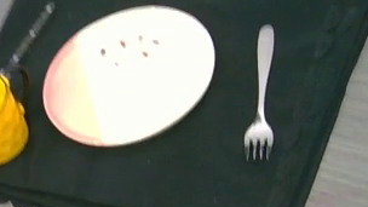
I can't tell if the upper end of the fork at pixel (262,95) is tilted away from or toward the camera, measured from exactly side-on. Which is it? Away from the camera
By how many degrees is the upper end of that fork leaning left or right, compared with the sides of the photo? 4° right
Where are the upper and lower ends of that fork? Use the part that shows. (266,26) and (257,160)
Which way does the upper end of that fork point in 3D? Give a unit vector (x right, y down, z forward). [0.06, -0.77, 0.63]
